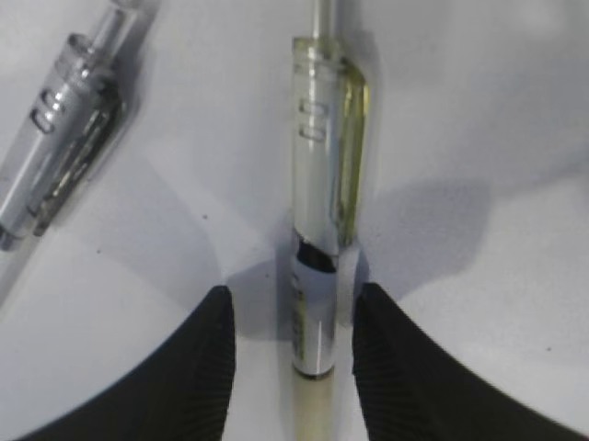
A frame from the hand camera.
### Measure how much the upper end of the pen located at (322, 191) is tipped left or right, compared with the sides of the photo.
3° right

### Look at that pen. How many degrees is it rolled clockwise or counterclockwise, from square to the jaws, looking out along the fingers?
2° clockwise

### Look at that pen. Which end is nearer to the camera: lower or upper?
Upper

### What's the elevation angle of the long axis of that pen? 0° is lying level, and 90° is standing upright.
3°

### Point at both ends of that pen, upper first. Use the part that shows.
(334, 0) and (311, 378)

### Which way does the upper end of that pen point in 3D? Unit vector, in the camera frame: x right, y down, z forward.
(0.03, -0.91, -0.40)

